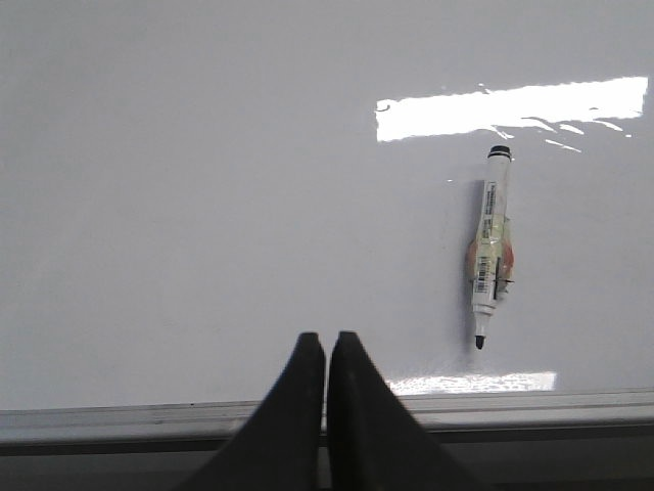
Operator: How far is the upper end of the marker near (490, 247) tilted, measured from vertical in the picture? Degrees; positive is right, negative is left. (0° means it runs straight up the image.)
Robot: 6
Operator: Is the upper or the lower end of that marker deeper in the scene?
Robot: The upper end.
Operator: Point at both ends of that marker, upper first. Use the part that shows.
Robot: (500, 146) and (481, 348)
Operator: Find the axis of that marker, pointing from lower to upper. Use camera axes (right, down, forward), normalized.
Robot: x=0.18, y=-0.96, z=0.22
